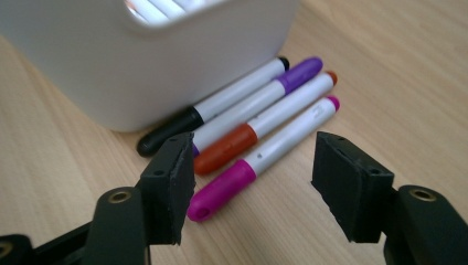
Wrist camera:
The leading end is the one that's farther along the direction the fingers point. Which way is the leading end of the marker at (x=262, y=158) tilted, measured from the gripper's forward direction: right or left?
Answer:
Right
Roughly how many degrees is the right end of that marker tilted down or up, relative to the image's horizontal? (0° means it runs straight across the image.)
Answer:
Up by 38 degrees
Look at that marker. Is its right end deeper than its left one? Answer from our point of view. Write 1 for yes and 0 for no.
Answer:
1
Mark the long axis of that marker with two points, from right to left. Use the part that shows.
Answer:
(x=337, y=99) and (x=188, y=216)
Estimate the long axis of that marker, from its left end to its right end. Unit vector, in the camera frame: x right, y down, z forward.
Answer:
[0.77, -0.54, 0.34]
